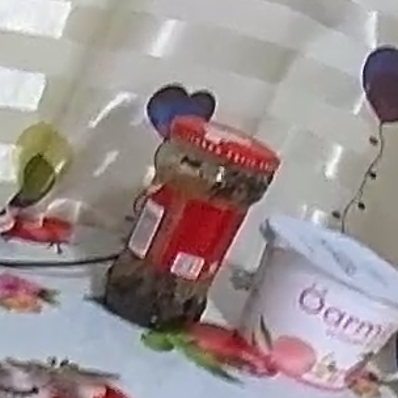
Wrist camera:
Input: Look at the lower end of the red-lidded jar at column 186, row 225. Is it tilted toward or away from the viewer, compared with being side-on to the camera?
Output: Away from the viewer.
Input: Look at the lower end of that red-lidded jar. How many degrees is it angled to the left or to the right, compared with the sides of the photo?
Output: 25 deg to the left.
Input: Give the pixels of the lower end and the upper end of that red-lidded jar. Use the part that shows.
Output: column 140, row 324 and column 233, row 128
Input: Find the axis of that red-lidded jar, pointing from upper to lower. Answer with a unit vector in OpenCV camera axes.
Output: x=-0.39, y=0.89, z=0.25
